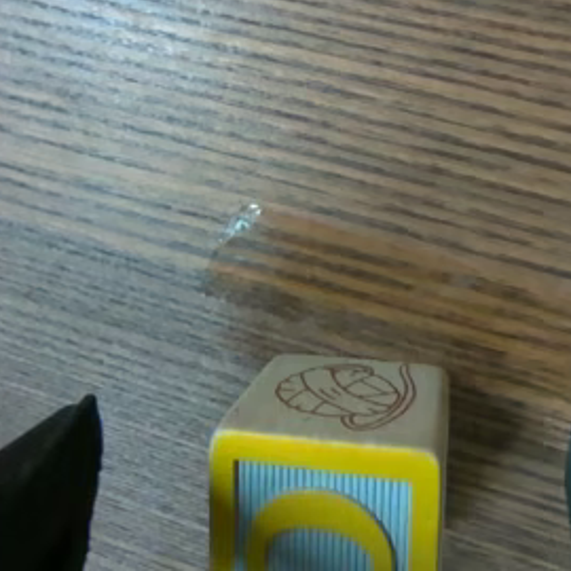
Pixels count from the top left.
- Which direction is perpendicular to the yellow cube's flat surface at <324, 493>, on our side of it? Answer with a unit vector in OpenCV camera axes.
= (-0.24, 0.21, -0.95)
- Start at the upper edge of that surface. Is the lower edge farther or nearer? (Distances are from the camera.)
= farther
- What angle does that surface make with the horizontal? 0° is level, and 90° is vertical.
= 2 deg
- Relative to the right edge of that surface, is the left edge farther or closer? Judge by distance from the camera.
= farther
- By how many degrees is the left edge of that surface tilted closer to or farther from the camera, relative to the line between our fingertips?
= farther from the camera by 10 deg
